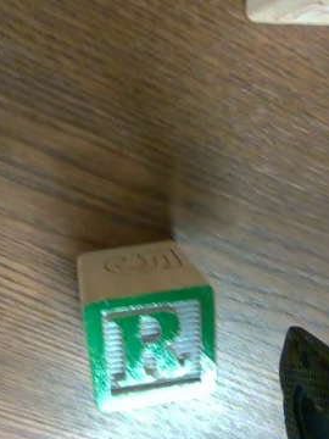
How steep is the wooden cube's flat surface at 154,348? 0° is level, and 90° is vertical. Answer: 1°
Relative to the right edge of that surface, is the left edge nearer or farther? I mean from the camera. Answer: nearer
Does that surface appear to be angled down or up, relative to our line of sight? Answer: down
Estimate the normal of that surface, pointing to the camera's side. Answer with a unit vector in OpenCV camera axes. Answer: (0.25, 0.23, -0.94)
